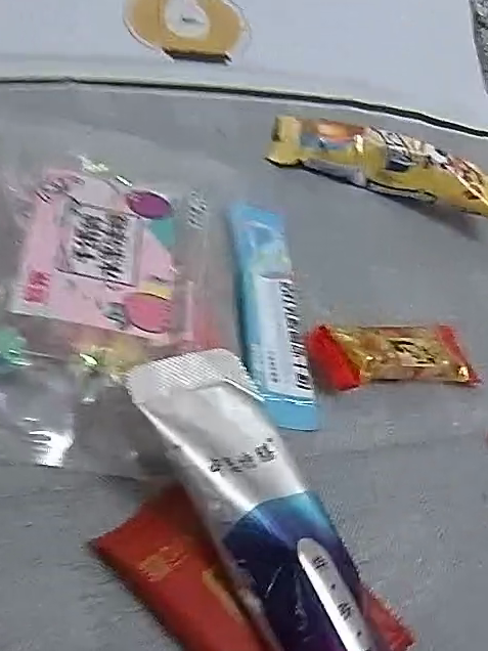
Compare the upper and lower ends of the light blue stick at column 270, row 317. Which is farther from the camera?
the upper end

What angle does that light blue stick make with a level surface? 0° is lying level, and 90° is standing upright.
0 degrees

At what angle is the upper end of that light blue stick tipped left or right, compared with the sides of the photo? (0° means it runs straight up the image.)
left by 9 degrees

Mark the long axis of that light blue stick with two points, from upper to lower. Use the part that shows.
column 251, row 200 and column 289, row 434

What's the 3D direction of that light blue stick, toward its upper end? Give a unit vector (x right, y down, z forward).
x=-0.10, y=-0.74, z=0.66

